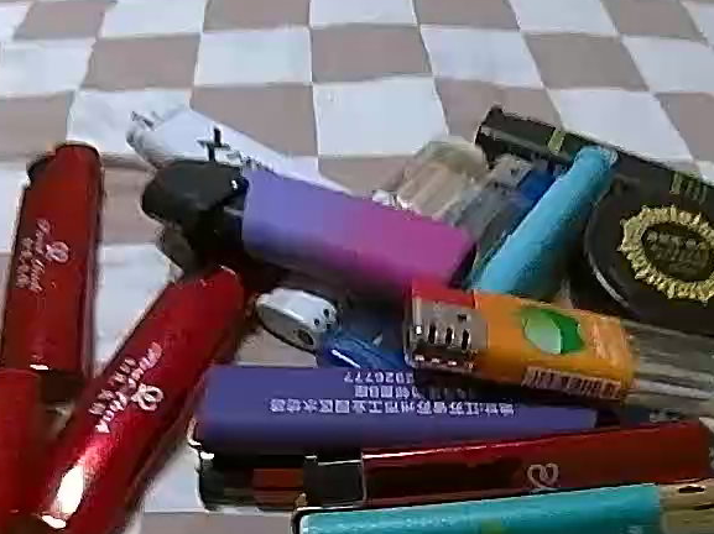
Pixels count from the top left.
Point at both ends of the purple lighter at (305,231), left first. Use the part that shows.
(143,194) and (467,273)
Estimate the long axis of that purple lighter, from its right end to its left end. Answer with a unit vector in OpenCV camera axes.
(-0.93, -0.25, 0.28)
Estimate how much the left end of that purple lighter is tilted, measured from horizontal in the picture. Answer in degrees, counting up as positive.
14
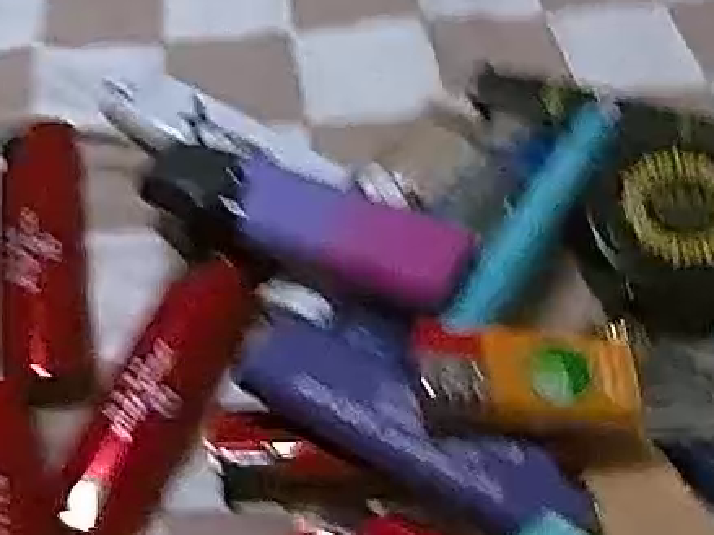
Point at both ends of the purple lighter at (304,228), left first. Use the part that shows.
(147,168) and (461,286)
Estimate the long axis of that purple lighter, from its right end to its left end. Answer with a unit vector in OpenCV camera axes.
(-0.89, -0.34, 0.30)
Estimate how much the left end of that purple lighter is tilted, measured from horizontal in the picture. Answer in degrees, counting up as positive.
21
